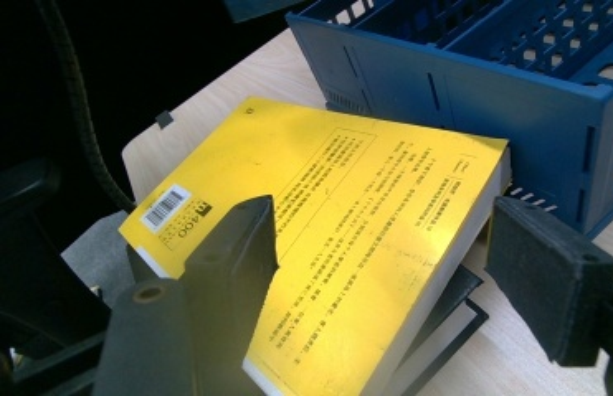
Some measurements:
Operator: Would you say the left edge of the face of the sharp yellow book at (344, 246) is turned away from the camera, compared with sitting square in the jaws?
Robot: yes
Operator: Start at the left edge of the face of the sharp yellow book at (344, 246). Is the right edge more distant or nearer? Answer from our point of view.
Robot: nearer
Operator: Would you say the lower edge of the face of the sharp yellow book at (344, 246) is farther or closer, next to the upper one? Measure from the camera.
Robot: closer
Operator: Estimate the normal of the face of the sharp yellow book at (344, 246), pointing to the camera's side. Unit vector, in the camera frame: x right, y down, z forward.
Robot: [-0.46, -0.58, -0.67]
